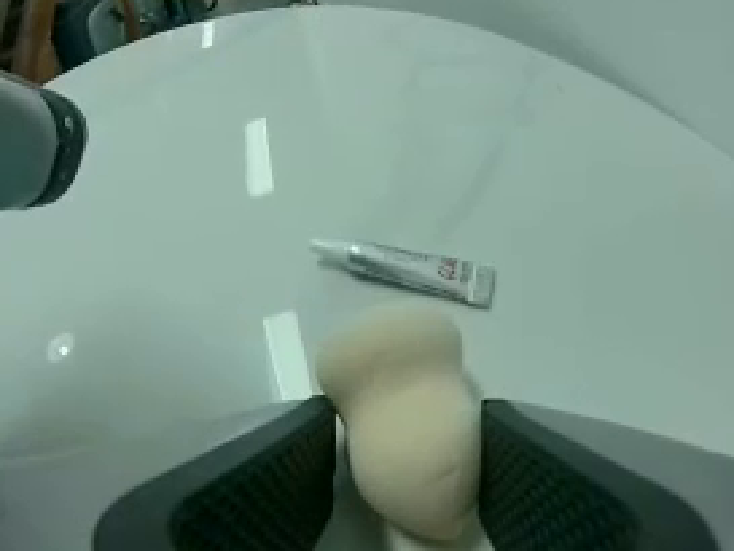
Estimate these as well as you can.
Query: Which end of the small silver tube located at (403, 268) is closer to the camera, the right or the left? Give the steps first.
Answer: Ends: right (495, 287); left (311, 248)
Axis, left to right (right, down, forward): [0.95, 0.22, -0.23]
Result: right
